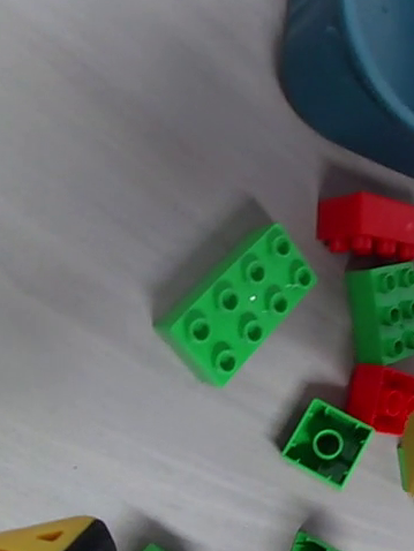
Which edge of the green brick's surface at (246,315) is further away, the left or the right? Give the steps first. Normal (right, down, forward): [0.42, -0.08, -0.90]
Result: right
